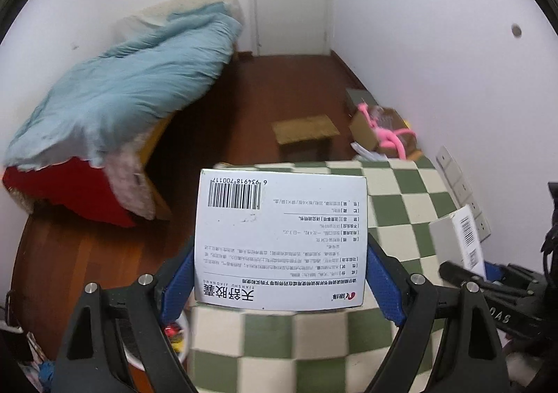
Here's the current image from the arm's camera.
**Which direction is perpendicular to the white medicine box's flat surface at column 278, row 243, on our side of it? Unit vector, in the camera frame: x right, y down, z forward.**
x=0.04, y=-0.16, z=-0.99

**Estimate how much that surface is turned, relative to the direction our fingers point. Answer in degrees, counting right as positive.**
2

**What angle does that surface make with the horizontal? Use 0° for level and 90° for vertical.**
26 degrees

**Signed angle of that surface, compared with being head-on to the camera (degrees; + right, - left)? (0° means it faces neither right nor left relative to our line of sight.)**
2

